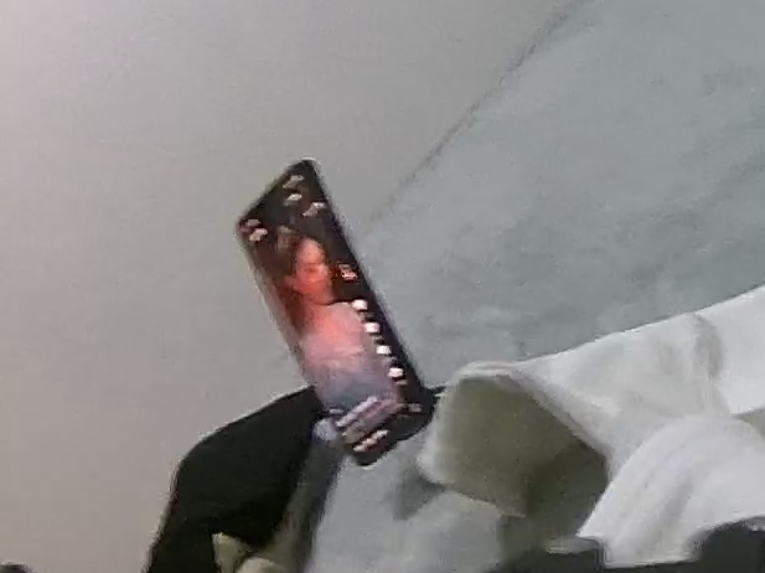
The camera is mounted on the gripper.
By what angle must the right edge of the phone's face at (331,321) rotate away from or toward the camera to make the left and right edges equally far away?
Turn it away from the camera by 38°
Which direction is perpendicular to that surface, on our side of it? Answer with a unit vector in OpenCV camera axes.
(-0.56, 0.12, -0.82)
